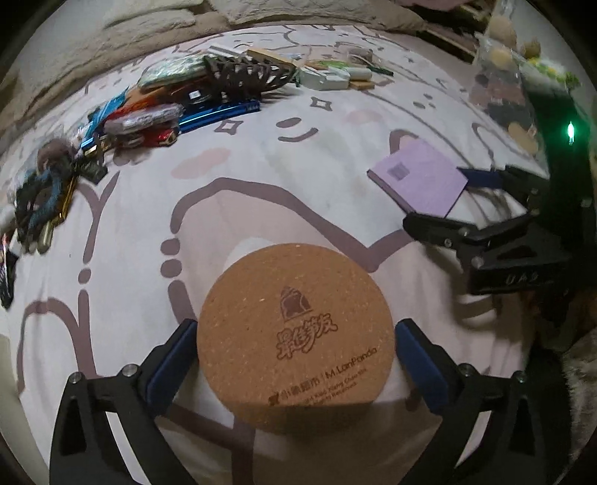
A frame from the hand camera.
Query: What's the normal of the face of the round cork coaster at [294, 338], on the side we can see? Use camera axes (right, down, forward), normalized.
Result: x=0.10, y=-0.47, z=-0.88
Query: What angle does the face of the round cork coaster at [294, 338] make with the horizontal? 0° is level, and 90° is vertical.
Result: 2°
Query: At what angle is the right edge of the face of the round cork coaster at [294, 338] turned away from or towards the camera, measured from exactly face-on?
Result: away by 5°
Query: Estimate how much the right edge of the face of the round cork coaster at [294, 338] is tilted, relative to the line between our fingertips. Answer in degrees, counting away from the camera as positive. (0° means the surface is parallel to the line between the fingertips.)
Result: 5
